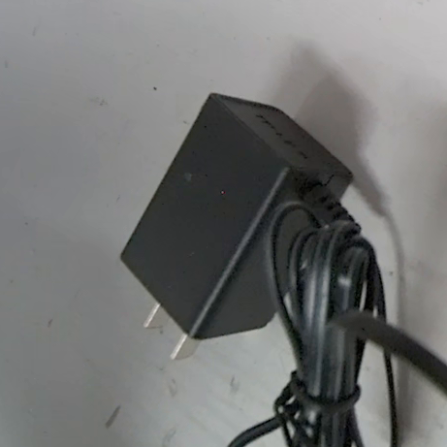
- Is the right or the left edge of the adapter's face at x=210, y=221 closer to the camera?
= Right
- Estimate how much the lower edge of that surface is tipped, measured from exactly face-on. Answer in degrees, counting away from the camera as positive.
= -5
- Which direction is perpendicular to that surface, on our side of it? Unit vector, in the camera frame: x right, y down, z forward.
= [-0.74, -0.05, -0.67]
